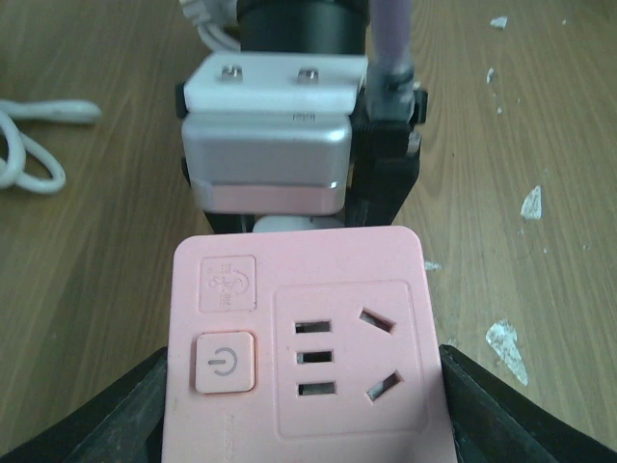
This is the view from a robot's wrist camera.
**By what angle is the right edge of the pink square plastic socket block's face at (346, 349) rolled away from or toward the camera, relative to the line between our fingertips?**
1 degree away from the camera

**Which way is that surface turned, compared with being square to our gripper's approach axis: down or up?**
Up

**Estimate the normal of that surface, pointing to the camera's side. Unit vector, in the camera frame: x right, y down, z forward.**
x=0.01, y=-0.32, z=-0.95

